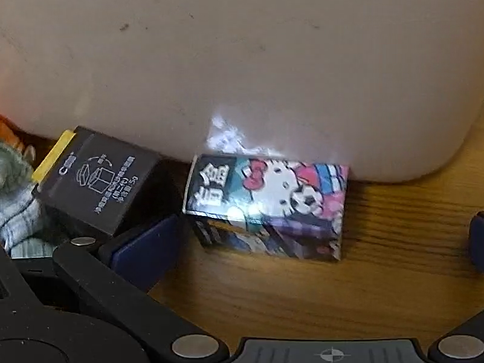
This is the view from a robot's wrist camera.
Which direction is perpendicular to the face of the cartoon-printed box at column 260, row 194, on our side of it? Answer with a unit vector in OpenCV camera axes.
[-0.17, -0.46, -0.87]
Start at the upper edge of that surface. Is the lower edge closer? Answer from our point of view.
yes
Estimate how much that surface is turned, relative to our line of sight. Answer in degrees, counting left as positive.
9
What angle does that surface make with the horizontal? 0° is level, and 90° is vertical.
5 degrees
